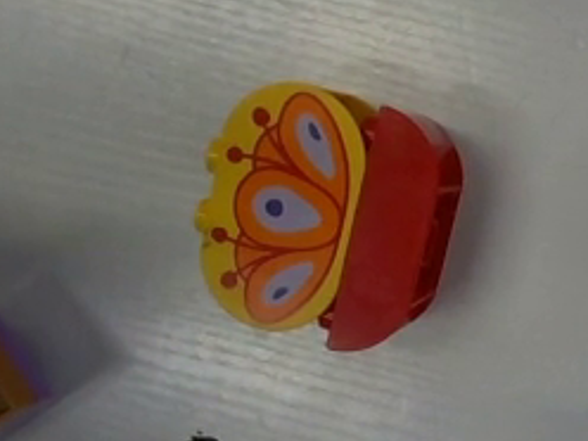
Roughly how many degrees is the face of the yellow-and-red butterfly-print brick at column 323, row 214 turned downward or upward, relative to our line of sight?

Down by 3°

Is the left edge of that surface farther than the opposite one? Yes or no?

Yes

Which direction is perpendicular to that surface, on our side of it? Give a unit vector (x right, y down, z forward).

[-0.36, 0.06, -0.93]

